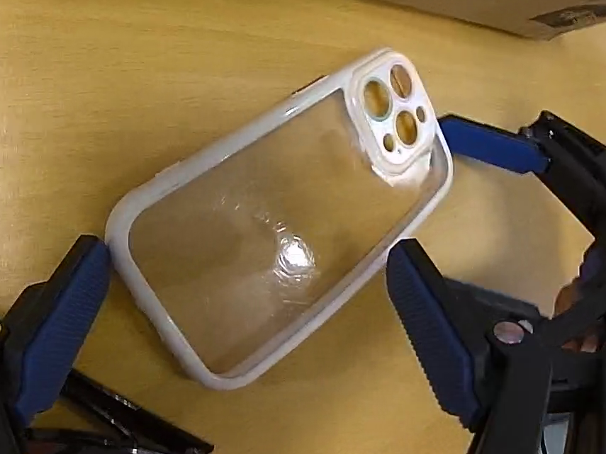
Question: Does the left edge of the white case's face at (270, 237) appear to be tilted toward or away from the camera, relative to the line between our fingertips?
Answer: Toward

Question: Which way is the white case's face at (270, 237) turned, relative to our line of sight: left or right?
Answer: Right

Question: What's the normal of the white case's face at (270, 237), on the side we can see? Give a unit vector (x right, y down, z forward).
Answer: (0.56, 0.04, -0.83)

